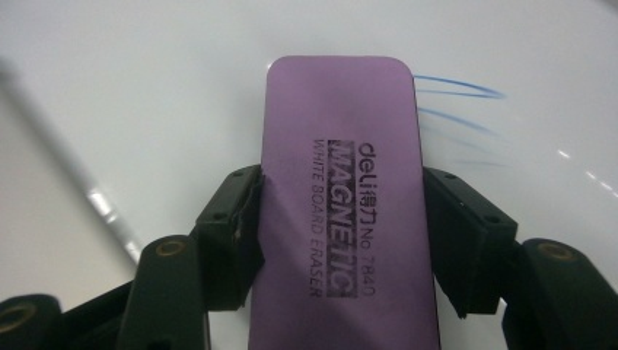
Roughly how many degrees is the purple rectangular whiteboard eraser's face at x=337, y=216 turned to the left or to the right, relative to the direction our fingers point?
4° left

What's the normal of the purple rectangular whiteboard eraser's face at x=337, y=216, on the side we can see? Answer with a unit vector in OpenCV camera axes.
(-0.05, -0.25, -0.97)

